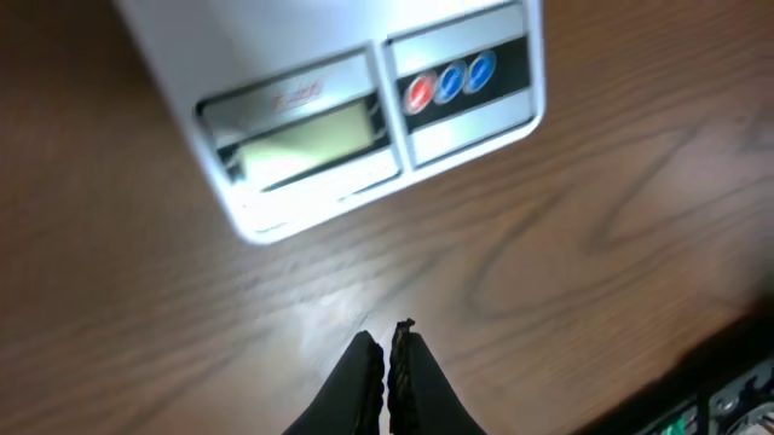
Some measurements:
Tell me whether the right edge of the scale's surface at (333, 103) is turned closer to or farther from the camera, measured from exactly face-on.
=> farther from the camera
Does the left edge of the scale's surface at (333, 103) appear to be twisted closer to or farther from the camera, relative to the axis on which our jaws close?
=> closer to the camera
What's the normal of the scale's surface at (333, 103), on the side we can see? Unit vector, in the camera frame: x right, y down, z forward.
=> (0.36, 0.38, -0.85)
